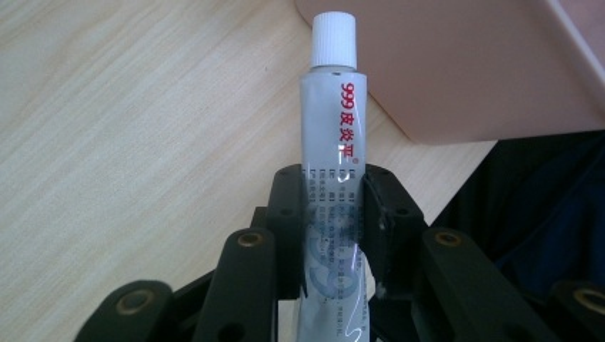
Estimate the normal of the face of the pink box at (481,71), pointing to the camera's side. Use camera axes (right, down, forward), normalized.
[-0.67, 0.73, -0.13]
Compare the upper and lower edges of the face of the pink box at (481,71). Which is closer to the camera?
upper
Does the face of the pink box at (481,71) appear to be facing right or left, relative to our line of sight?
left
